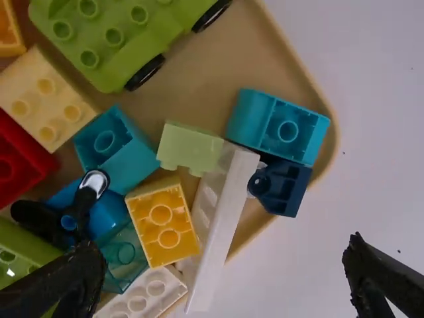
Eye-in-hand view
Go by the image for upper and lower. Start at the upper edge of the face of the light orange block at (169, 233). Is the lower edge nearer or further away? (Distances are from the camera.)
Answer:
Further away.
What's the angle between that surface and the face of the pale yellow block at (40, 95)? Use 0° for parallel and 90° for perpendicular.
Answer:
4 degrees.
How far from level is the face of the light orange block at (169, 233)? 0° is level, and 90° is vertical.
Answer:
5 degrees.
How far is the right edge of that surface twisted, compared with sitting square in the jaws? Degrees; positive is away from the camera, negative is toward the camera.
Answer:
8
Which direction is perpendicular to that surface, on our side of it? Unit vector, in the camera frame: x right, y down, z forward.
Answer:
x=0.11, y=0.15, z=-0.98
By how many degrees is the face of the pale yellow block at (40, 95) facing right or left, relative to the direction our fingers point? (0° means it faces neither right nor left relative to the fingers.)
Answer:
10 degrees right.
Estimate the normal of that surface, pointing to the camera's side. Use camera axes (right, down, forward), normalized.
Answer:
x=0.15, y=0.21, z=-0.97
